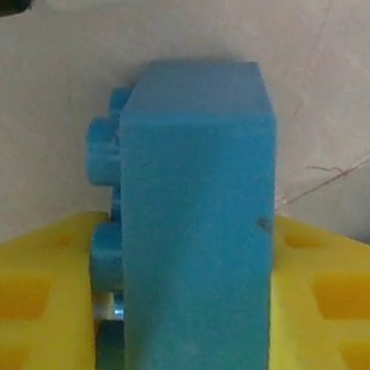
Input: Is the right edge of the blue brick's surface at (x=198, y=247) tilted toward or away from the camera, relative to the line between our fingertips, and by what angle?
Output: toward by 2 degrees
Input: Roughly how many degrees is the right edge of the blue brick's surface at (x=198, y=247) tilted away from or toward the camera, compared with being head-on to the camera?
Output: 0 degrees
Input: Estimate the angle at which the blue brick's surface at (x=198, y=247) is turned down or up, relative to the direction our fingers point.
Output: up by 17 degrees
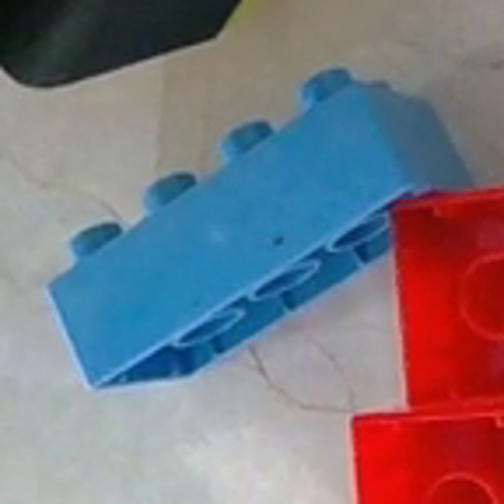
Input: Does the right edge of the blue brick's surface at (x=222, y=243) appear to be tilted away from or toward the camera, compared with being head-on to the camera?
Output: toward
